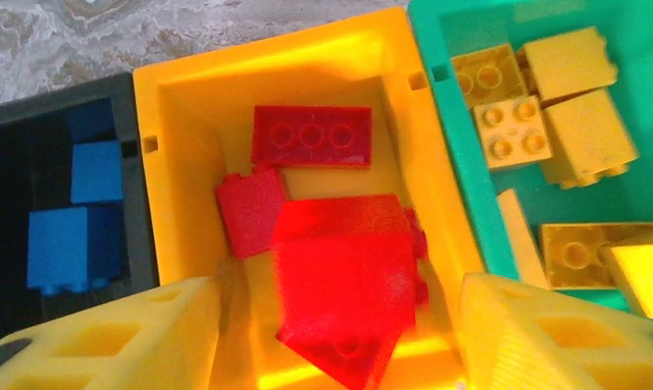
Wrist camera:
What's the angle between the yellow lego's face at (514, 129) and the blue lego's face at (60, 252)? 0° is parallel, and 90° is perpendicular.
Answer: 2 degrees
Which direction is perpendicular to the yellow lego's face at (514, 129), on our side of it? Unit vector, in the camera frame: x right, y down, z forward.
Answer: x=-0.04, y=-0.04, z=-1.00
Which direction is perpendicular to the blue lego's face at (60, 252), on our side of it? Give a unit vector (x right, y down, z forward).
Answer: x=-0.07, y=-0.07, z=-1.00
